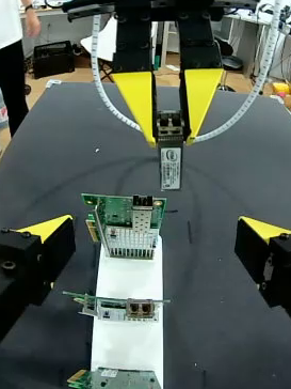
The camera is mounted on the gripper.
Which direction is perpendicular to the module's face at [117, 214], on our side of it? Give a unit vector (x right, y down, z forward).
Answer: x=-0.07, y=0.77, z=-0.63
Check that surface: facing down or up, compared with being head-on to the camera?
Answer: down
